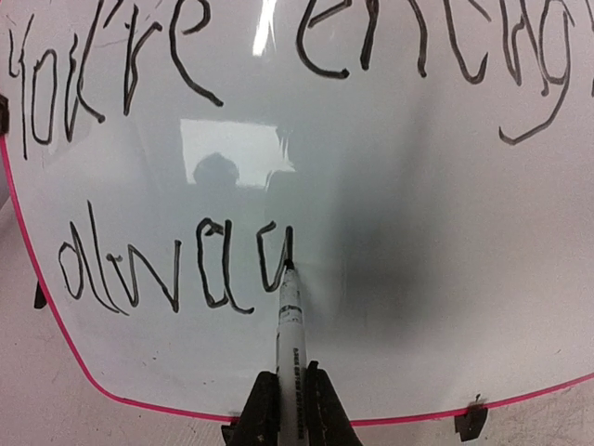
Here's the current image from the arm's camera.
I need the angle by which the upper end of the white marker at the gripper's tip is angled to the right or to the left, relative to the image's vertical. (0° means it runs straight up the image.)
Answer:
1 deg left
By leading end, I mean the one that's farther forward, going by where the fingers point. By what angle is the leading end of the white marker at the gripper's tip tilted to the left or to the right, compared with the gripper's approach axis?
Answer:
0 deg
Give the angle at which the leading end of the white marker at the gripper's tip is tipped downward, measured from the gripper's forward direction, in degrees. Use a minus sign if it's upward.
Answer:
-1
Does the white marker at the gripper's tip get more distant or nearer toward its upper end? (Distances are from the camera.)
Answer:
more distant
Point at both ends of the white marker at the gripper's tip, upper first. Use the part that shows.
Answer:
(290, 260) and (293, 445)
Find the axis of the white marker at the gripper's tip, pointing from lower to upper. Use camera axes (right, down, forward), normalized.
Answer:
x=-0.03, y=-0.45, z=0.89
